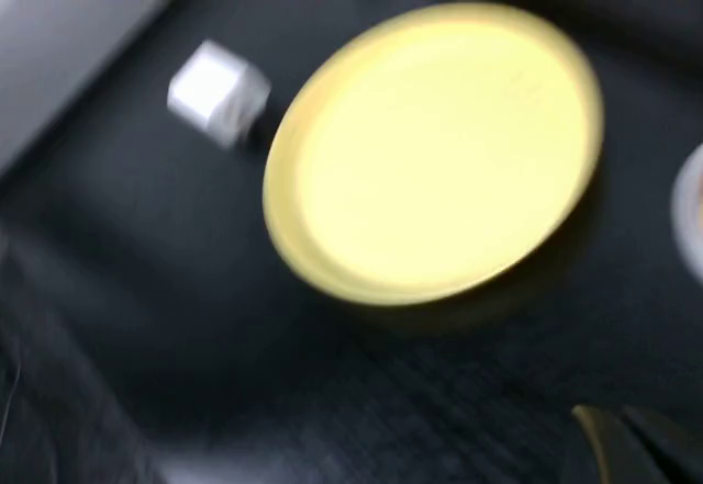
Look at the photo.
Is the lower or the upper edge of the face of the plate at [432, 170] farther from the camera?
upper
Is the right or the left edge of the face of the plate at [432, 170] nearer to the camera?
right
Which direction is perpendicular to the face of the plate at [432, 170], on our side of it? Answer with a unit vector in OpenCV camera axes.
x=-0.39, y=-0.40, z=-0.83
